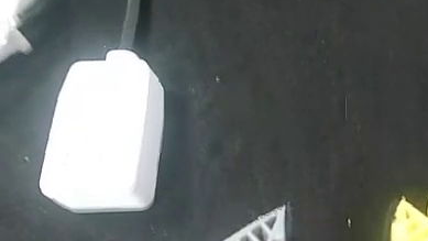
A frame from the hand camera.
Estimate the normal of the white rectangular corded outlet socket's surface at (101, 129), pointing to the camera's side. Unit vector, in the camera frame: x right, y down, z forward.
x=-0.13, y=-0.39, z=-0.91
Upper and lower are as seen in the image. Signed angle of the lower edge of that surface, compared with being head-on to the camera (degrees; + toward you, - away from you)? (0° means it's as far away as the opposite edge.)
23
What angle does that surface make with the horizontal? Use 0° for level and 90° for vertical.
5°.
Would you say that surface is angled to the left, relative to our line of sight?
Yes.
